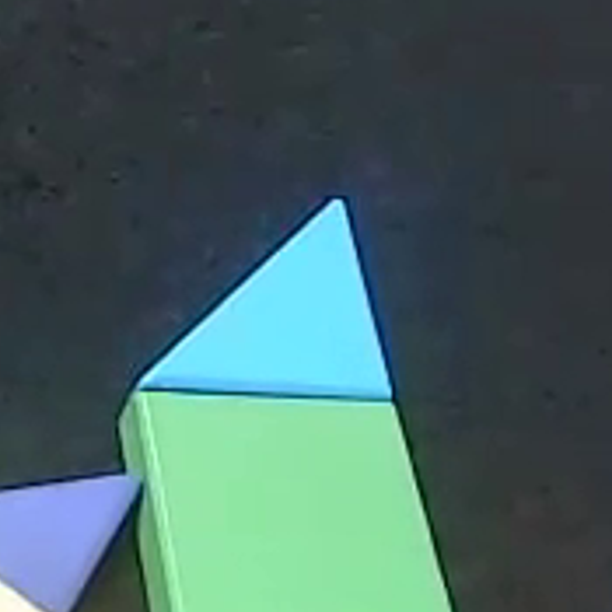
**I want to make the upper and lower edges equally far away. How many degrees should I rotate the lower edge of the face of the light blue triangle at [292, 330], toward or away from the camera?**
turn it away from the camera by 36 degrees

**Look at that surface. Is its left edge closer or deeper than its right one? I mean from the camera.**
closer

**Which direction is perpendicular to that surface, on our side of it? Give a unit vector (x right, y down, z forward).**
(0.33, -0.57, -0.75)

